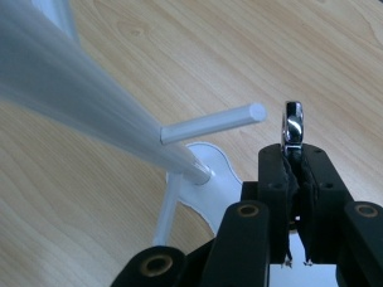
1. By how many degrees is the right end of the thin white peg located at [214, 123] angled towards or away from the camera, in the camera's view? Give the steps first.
Ends: right [266, 110]; left [159, 136]
Axis, left to right (right, down, forward): [0.70, -0.15, -0.70]
Result: 41 degrees towards
